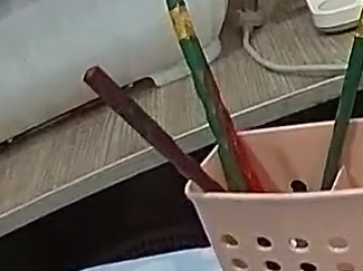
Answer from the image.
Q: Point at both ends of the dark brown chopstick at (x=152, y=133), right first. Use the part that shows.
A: (x=218, y=195) and (x=87, y=69)
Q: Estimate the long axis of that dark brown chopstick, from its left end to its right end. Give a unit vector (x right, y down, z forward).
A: [0.67, 0.63, 0.38]
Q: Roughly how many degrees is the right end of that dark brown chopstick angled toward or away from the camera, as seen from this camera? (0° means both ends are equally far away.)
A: 21° away from the camera
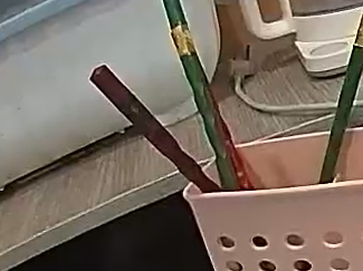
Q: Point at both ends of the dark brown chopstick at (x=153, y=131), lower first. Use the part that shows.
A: (x=213, y=192) and (x=94, y=69)
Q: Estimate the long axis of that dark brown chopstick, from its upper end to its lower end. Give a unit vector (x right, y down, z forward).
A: [0.64, 0.67, 0.38]
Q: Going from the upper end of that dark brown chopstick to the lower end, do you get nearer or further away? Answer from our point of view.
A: further away
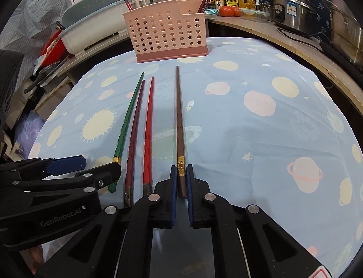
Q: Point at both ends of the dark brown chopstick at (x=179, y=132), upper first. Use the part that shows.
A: (x=177, y=65) and (x=182, y=199)
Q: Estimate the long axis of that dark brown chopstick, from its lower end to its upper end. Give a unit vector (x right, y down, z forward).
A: [-0.04, -0.79, 0.61]
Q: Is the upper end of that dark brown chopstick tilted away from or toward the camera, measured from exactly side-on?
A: away from the camera
